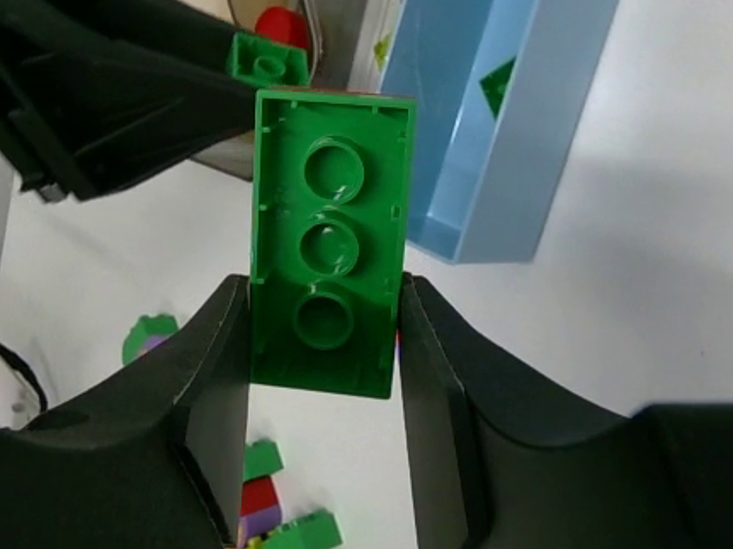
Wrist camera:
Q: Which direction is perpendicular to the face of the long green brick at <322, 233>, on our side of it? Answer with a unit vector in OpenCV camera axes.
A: (-0.06, 0.25, -0.97)
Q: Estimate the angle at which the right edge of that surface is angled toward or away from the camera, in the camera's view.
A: 7° toward the camera
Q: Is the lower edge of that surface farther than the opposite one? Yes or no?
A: Yes
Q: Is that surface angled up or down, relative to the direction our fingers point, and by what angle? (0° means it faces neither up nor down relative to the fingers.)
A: 42° up
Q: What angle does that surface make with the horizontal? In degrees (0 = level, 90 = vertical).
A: 40°
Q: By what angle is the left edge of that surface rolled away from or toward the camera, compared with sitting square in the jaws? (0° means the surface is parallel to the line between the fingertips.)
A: 6° away from the camera
